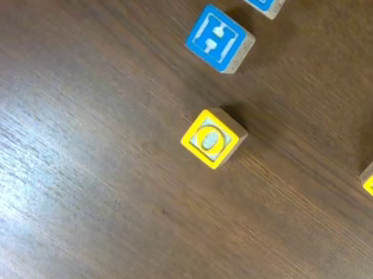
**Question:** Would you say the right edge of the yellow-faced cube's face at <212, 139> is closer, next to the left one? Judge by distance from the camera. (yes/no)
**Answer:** yes

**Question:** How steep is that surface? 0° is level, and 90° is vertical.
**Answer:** 1°

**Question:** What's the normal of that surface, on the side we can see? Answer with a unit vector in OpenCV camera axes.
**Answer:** x=-0.38, y=0.13, z=-0.92

